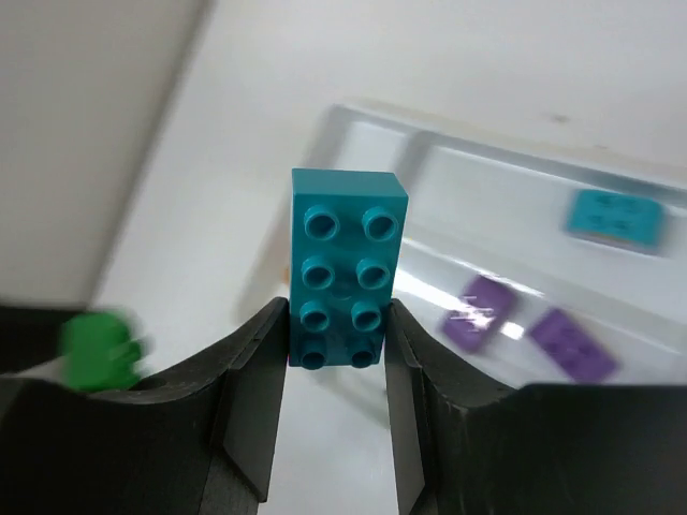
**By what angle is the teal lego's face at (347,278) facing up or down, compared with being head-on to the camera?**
Down by 34 degrees.

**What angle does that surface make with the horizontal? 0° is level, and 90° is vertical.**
52 degrees.

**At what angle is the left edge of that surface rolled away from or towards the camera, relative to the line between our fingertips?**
Towards the camera by 5 degrees.

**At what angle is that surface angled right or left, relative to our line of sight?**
Right by 4 degrees.

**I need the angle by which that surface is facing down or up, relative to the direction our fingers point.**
Up by 19 degrees.

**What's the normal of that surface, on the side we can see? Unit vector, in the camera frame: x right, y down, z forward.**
x=0.05, y=0.51, z=-0.86

